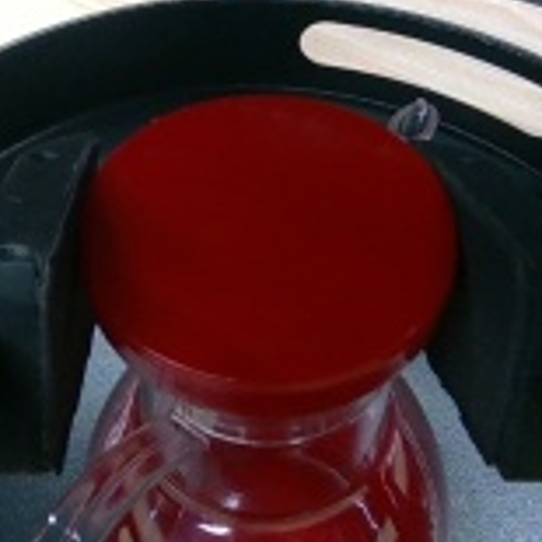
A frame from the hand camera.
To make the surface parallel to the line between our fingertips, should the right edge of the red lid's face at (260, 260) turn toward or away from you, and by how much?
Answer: turn it 3° away from me
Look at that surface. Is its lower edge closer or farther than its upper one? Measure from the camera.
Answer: closer
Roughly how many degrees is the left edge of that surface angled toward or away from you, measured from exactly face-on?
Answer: 3° toward
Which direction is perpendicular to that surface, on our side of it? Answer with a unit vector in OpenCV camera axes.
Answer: x=0.05, y=-0.58, z=-0.81
